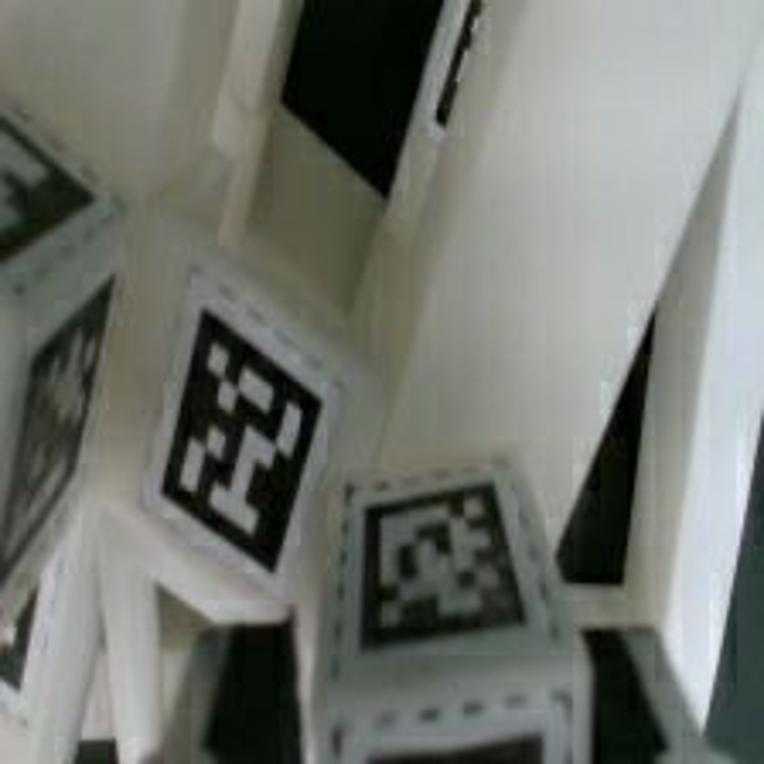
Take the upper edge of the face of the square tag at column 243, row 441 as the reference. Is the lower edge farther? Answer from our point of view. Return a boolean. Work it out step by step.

Normal (right, down, forward): x=-0.02, y=0.33, z=-0.94
Result: True

